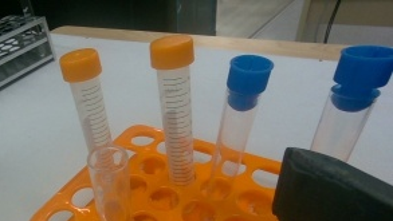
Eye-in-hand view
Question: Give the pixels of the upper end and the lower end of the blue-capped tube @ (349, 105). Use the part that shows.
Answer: (371, 46) and (329, 157)

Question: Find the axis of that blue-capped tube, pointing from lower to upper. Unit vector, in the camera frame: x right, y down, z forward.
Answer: (-0.04, -0.83, -0.55)

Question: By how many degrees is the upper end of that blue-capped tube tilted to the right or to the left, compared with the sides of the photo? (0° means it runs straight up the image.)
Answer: 21° to the right

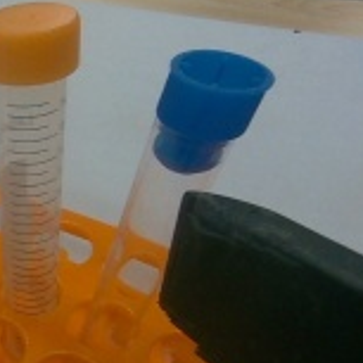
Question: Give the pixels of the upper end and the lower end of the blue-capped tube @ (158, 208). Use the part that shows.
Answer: (227, 52) and (96, 347)

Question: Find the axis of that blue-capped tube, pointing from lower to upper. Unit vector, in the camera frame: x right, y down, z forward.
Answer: (0.29, -0.73, -0.62)

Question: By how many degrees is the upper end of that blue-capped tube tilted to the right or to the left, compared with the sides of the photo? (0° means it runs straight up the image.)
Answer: 24° to the right

